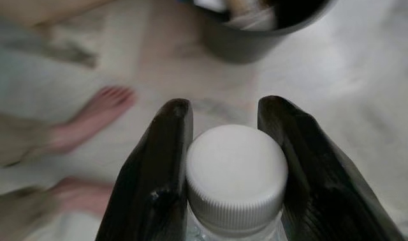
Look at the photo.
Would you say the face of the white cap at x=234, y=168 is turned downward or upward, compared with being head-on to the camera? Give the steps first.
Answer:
Normal (right, down, forward): [-0.06, -0.69, -0.72]
Result: Up.
